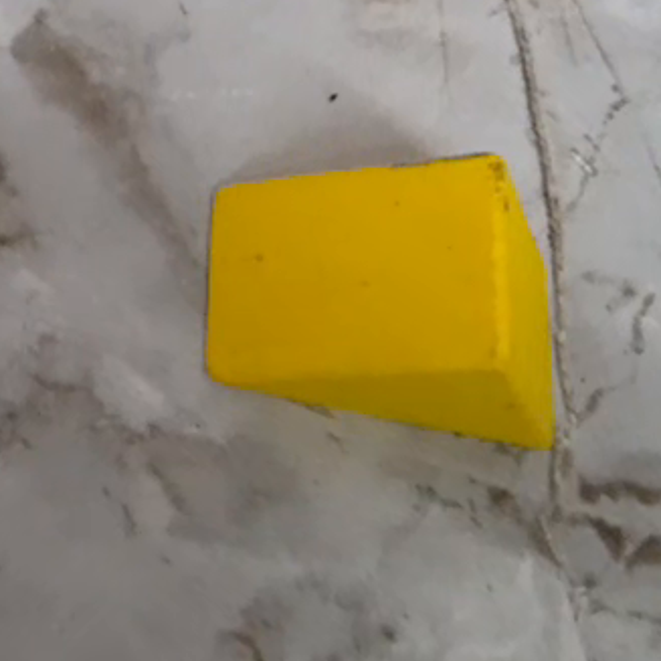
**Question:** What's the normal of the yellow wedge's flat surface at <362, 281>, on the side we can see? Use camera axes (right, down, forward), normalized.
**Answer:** (-0.27, -0.31, -0.91)

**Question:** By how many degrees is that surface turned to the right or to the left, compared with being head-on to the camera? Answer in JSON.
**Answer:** {"direction": "left", "degrees": 16}

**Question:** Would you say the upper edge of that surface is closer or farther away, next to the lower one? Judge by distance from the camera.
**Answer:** farther away

